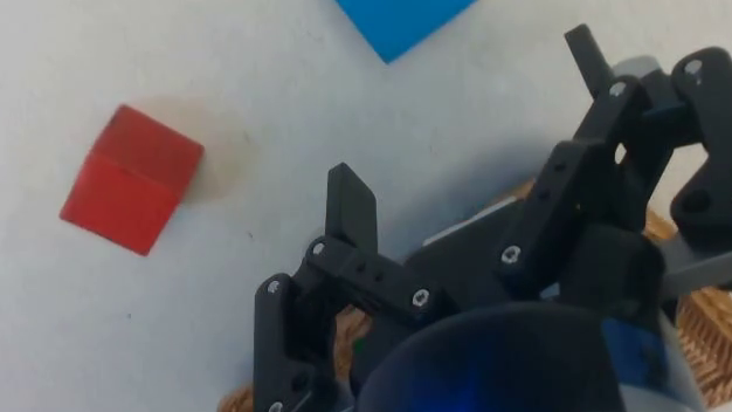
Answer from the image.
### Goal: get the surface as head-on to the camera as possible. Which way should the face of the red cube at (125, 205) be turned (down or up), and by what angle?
Turn it up by 37 degrees

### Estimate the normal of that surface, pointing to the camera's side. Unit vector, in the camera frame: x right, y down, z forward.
x=-0.02, y=0.57, z=-0.82

